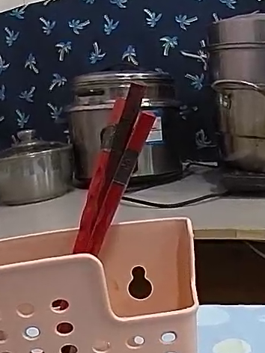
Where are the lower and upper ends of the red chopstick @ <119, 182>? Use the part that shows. <90, 254> and <149, 112>
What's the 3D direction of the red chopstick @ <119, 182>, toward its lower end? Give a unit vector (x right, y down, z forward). x=-0.36, y=0.91, z=0.19
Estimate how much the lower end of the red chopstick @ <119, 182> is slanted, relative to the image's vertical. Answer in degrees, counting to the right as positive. -22
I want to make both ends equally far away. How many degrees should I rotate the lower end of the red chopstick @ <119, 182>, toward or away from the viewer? turn it toward the viewer by 12°
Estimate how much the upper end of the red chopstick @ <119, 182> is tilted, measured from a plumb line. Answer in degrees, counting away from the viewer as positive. -4
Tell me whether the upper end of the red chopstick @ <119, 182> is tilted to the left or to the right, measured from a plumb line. right
